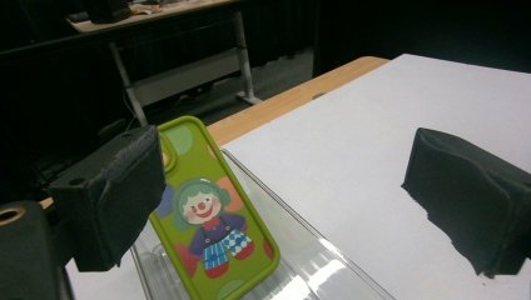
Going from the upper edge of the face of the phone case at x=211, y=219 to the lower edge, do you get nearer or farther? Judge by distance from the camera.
nearer

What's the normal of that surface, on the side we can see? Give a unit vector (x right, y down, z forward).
(0.26, -0.38, -0.88)

